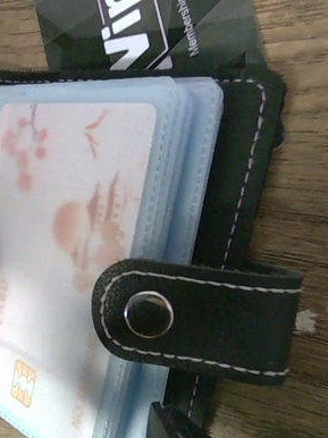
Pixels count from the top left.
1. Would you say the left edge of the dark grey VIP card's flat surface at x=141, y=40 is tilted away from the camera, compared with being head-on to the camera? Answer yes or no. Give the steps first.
Normal (right, down, forward): [-0.35, -0.06, -0.94]
Result: Yes
